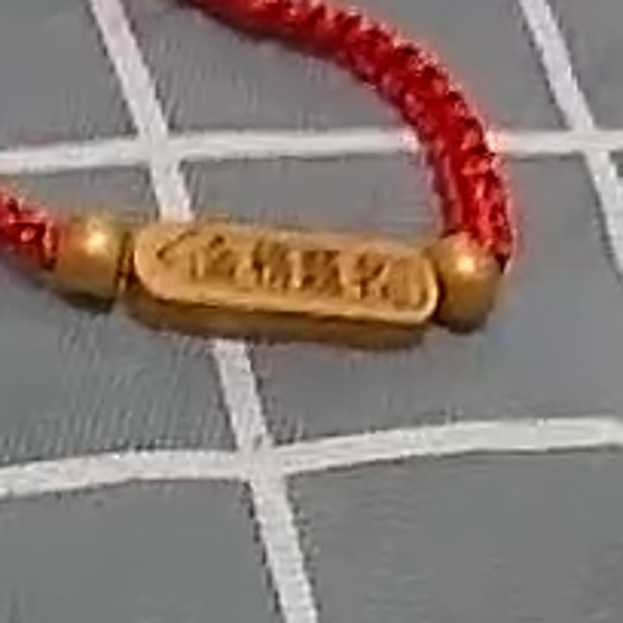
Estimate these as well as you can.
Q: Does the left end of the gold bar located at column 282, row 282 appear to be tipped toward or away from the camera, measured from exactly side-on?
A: Toward
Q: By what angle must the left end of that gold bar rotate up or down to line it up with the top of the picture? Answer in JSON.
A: {"turn": "down", "degrees": 5}
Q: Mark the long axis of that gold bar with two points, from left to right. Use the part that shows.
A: column 128, row 270 and column 436, row 296
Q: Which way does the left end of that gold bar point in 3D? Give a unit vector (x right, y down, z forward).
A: x=-0.95, y=-0.06, z=-0.31
